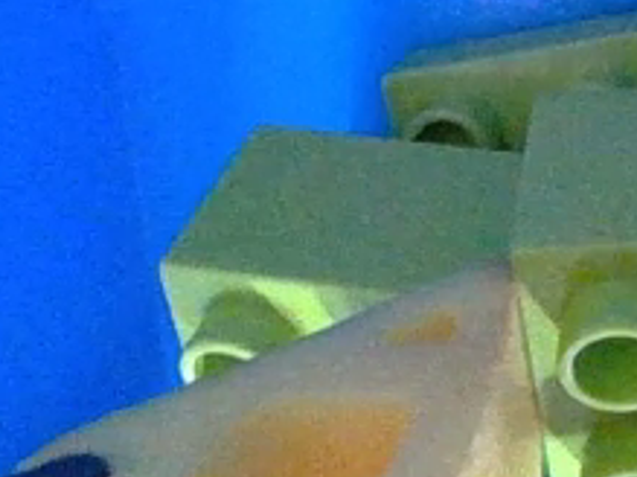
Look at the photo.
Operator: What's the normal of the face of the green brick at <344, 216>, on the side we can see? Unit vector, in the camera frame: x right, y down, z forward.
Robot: (-0.23, -0.66, -0.72)
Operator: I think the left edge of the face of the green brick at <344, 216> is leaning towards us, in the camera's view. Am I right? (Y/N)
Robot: N
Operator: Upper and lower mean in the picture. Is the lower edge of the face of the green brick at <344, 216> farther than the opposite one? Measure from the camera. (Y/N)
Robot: N
